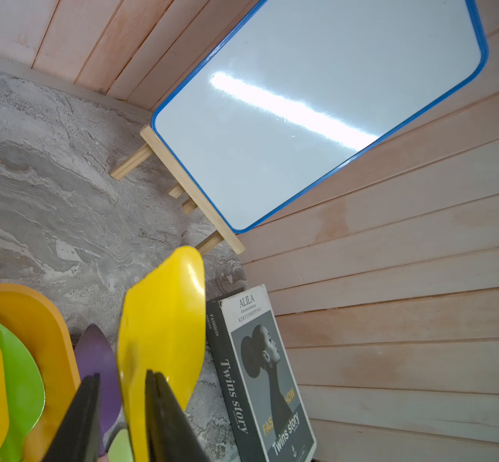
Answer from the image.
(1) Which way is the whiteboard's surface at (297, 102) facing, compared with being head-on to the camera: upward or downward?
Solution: Downward.
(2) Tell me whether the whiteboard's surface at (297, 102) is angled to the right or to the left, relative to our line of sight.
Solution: To the right.
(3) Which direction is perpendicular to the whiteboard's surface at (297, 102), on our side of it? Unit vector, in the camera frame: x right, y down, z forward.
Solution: [0.32, 0.49, -0.81]
